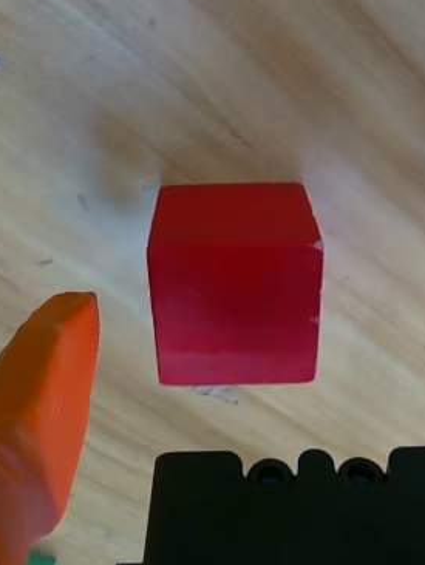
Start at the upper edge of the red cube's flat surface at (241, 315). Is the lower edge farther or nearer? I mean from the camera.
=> farther
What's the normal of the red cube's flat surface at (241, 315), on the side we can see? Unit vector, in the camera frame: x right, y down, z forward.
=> [-0.01, 0.50, -0.87]
